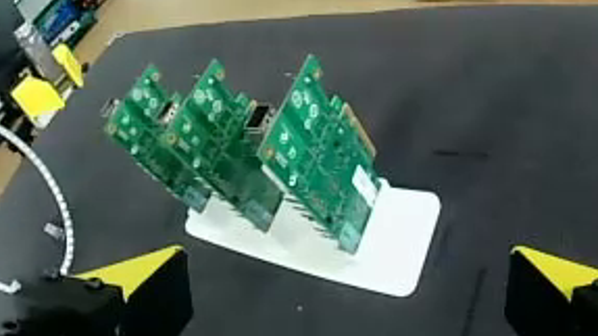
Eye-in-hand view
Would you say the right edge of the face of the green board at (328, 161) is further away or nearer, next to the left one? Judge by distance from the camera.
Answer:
Further away
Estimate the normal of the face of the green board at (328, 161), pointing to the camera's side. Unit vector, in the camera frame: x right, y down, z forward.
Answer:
(0.78, 0.12, -0.61)
